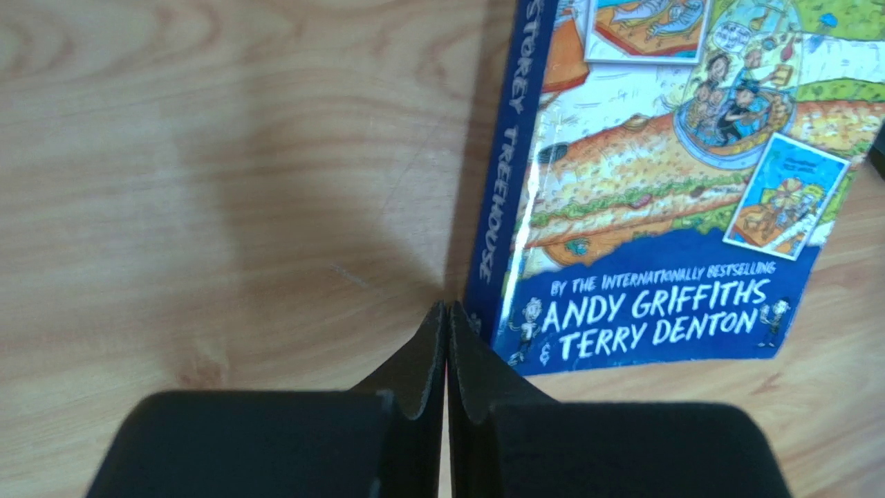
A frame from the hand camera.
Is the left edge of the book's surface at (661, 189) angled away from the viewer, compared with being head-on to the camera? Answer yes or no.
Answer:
No
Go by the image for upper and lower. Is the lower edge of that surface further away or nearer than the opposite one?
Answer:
Further away
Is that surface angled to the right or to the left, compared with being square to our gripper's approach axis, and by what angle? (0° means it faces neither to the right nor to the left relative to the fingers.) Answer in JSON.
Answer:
{"direction": "right", "degrees": 17}
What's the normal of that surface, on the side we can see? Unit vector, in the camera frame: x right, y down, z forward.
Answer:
[0.23, 0.31, -0.92]
